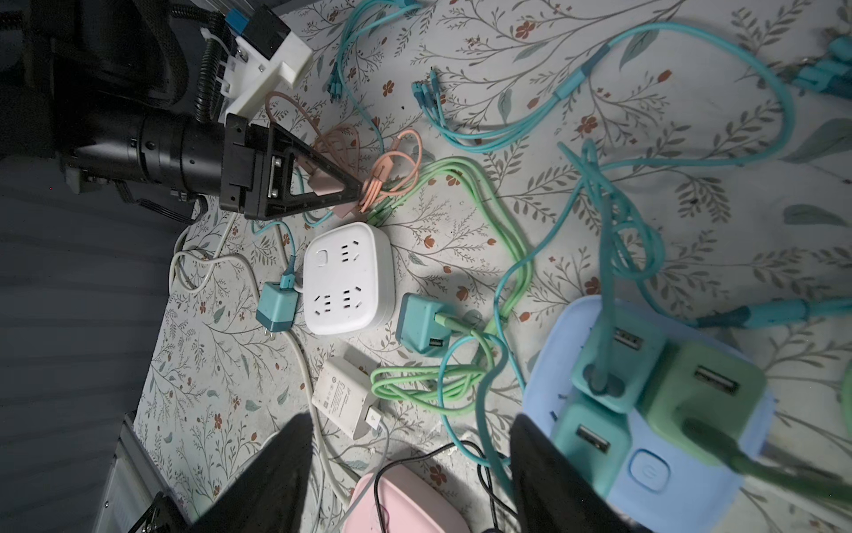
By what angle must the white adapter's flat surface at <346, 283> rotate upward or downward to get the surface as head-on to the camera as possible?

turn it 9° downward

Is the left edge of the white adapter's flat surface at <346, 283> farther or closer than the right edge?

farther

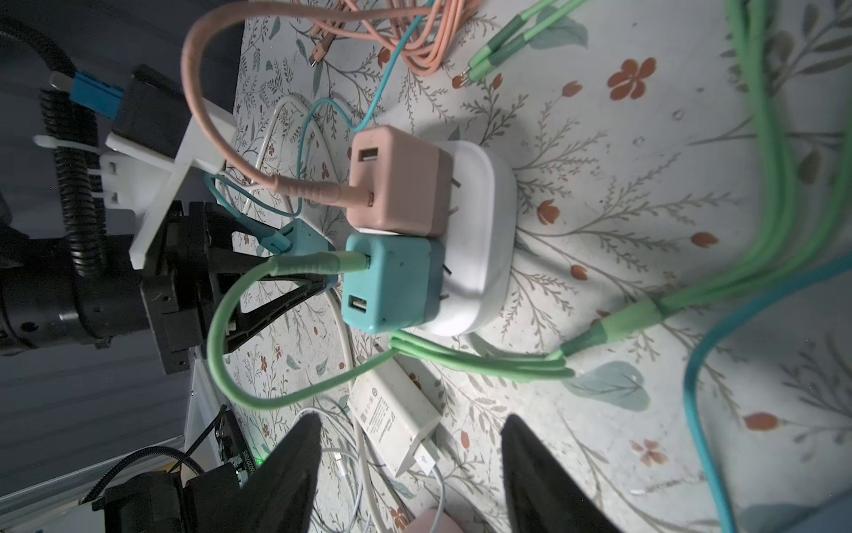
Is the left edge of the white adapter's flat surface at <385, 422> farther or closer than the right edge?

farther

